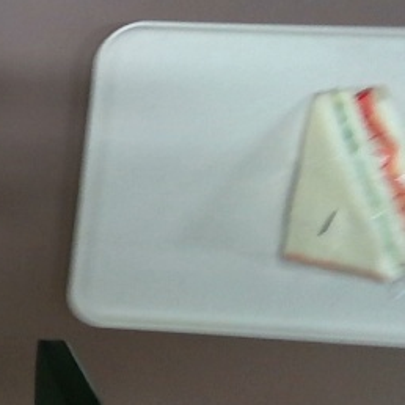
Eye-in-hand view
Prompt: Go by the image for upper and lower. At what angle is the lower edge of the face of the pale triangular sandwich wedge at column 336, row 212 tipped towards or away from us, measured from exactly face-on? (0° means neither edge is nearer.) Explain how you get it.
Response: Normal (right, down, forward): x=-0.79, y=0.07, z=-0.61
Result: away by 6°

